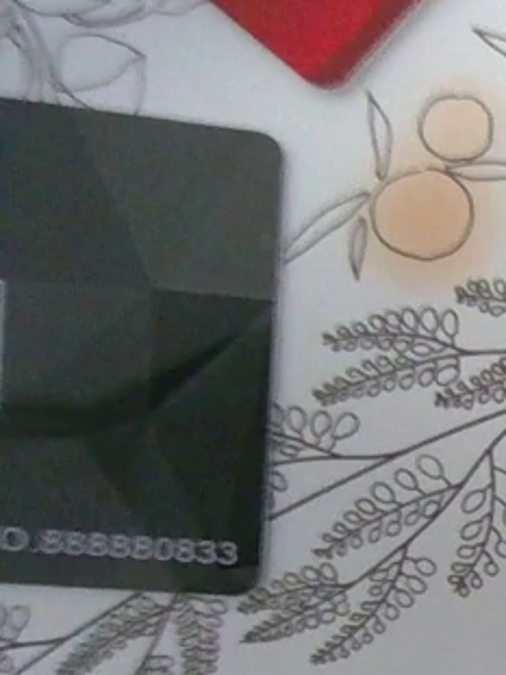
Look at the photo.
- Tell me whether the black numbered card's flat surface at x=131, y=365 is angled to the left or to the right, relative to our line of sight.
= Left.
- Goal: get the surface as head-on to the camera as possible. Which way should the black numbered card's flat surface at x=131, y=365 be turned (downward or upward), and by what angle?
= Turn it 5° down.
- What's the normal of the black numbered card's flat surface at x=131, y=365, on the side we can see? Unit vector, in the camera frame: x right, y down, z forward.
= [-0.44, -0.10, -0.89]
